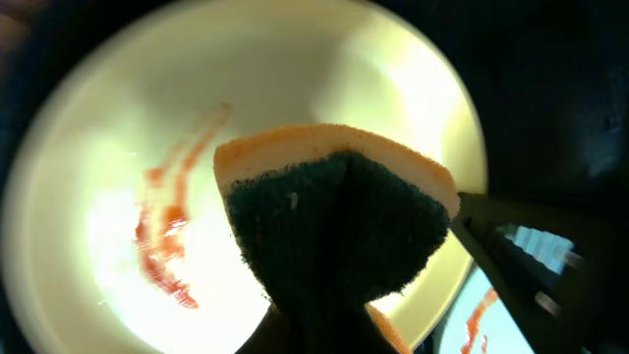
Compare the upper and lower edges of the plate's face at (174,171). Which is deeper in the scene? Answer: the lower edge
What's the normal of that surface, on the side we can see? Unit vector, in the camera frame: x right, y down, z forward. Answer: [0.35, 0.27, -0.90]
